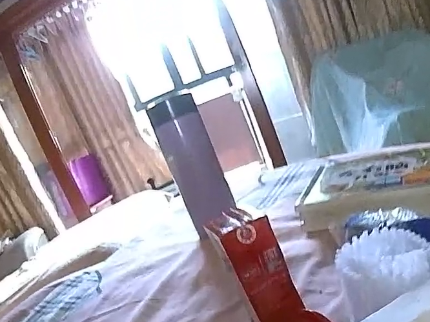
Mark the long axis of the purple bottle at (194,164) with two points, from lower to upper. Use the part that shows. (222,231) and (167,98)
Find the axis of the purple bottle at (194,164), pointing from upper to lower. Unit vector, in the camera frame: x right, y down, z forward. x=0.37, y=0.93, z=0.04
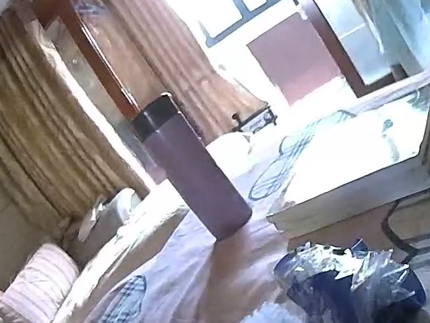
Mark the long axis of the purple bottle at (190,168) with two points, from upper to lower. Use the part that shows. (147,104) and (237,230)
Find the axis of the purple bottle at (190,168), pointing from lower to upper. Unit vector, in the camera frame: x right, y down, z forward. x=-0.60, y=-0.80, z=-0.08
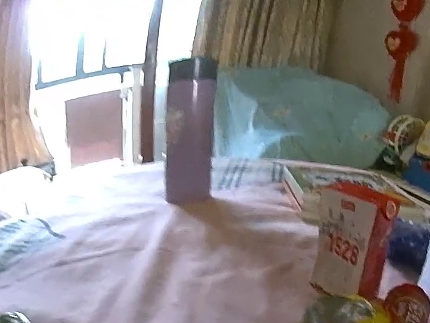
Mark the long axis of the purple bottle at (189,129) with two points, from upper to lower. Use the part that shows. (196,57) and (186,204)
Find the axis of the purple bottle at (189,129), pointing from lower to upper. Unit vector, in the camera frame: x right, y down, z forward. x=0.03, y=-0.99, z=-0.14
